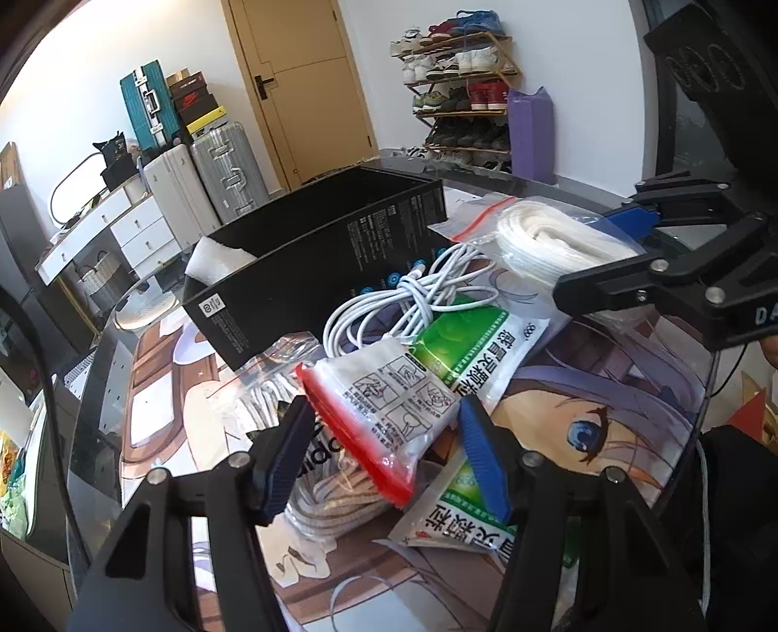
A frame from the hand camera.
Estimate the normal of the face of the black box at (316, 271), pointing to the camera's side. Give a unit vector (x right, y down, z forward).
x=0.52, y=0.48, z=-0.71

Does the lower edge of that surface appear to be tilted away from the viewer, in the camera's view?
Yes

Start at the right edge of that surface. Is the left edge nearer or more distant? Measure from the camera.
Nearer

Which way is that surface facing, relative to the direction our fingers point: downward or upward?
Down

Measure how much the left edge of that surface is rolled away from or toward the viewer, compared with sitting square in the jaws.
31° toward

